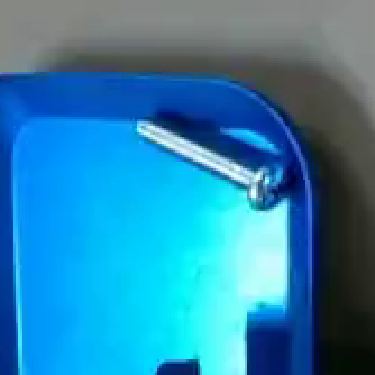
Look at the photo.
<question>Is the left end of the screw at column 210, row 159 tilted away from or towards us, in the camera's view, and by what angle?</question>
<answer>away by 28°</answer>
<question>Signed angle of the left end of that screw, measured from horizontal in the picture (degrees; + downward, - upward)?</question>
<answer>-26</answer>
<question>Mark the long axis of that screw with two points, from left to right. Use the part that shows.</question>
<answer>column 137, row 123 and column 281, row 194</answer>
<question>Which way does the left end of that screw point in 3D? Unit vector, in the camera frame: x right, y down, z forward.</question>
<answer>[-0.78, -0.41, 0.48]</answer>
